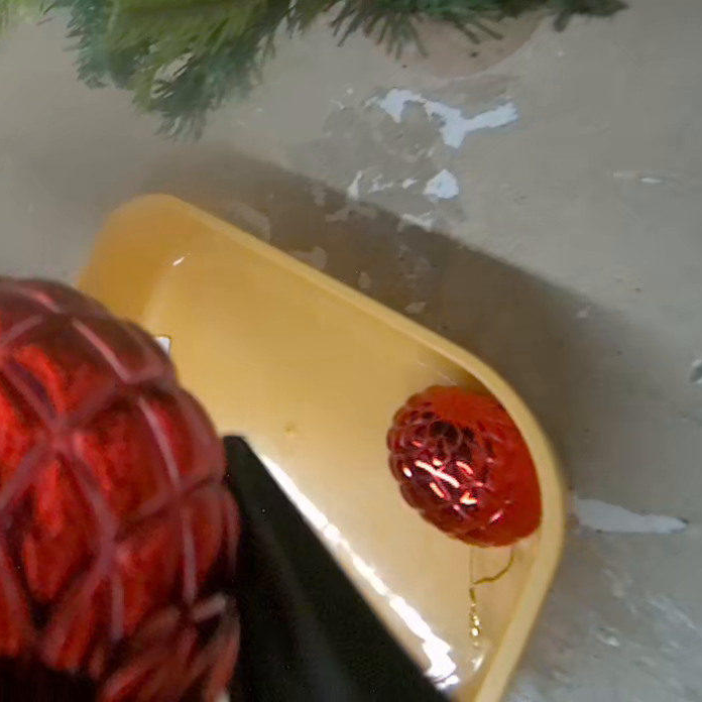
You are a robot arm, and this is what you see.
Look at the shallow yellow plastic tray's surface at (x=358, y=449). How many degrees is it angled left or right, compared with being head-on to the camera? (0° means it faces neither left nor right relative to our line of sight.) left by 25°
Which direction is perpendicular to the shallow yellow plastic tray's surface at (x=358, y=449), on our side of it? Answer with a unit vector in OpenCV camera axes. [-0.42, -0.04, -0.91]
